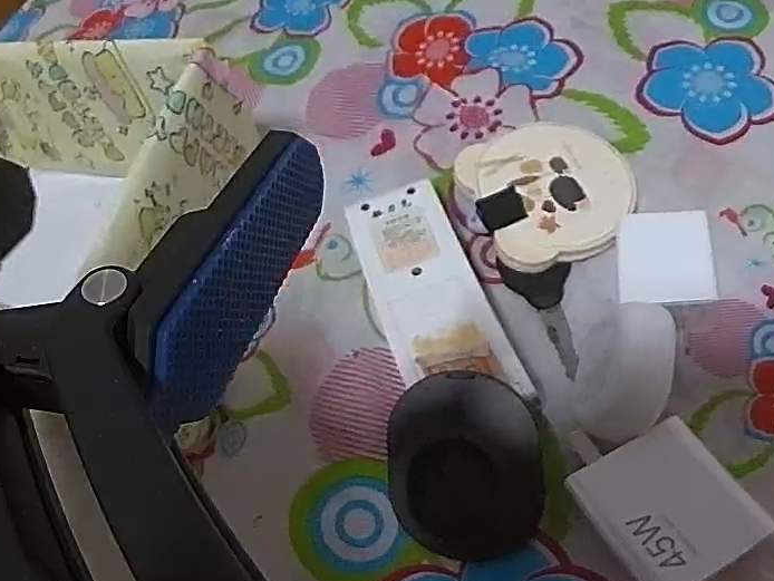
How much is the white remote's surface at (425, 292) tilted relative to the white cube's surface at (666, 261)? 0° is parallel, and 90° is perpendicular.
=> 2 degrees
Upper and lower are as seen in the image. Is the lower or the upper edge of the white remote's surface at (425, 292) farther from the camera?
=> the upper edge
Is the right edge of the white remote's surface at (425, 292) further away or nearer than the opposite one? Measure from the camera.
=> nearer
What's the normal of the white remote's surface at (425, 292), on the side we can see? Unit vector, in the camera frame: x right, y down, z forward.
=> (-0.27, -0.53, -0.80)
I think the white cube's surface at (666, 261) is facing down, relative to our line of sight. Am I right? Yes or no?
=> no
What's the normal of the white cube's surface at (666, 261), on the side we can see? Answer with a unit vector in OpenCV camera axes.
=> (-0.25, -0.52, -0.82)
